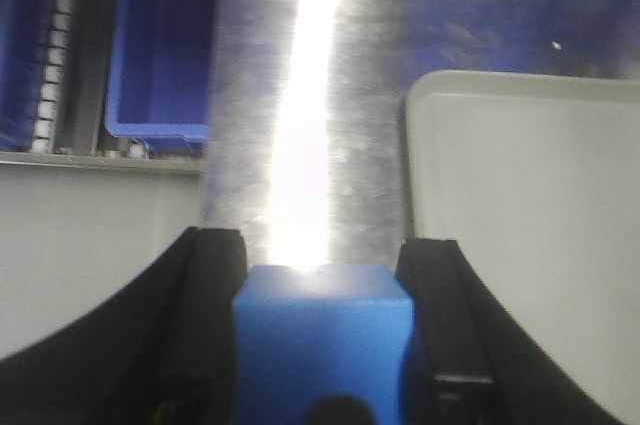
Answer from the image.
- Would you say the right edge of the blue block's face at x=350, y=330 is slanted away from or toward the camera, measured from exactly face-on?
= away from the camera
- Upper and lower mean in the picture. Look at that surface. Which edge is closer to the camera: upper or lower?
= the upper edge
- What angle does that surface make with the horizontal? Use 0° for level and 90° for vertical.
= 24 degrees
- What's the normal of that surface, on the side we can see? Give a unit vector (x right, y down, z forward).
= (0.11, 0.09, -0.99)
